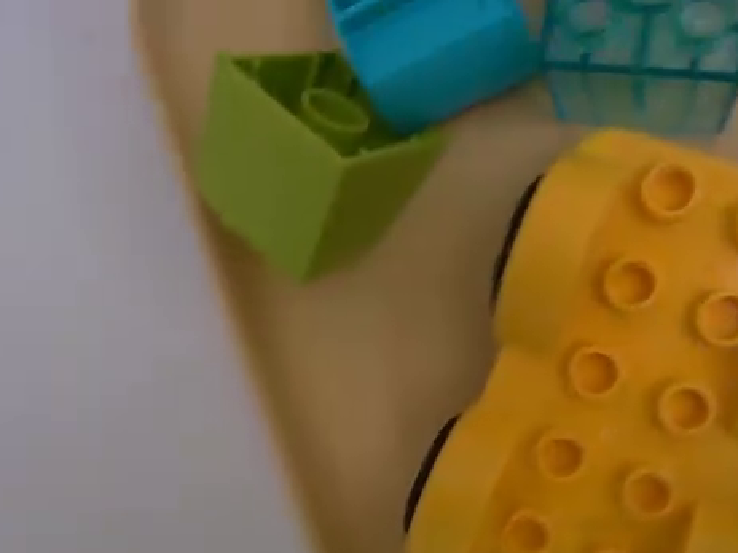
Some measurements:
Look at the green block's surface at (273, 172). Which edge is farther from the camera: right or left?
left
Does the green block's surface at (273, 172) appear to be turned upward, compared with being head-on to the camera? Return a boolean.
false
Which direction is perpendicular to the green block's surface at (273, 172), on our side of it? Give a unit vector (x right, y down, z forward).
(-0.61, 0.33, -0.72)
